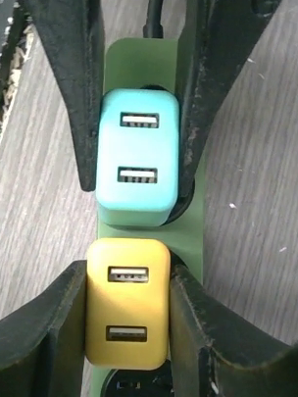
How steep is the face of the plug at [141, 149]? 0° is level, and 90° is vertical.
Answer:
7 deg
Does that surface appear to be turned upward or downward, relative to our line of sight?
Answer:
upward
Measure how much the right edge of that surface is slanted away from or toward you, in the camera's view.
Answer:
away from me by 3 deg
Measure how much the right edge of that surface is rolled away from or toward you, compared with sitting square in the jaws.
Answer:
away from me by 2 deg
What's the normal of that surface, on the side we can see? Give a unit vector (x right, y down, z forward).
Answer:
[0.08, -0.18, -0.98]
